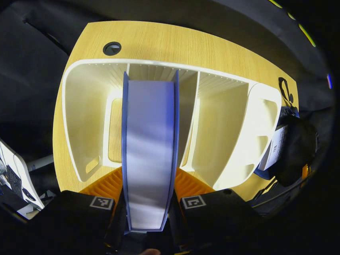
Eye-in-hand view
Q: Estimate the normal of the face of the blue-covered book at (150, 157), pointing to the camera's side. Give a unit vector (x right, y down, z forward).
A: (0.16, 0.03, -0.99)
